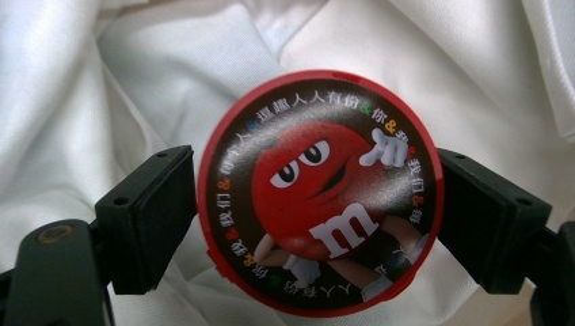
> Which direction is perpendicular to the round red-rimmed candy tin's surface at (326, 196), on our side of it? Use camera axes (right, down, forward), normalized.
(0.02, -0.01, -1.00)
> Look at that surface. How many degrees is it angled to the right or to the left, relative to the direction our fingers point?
right by 1°
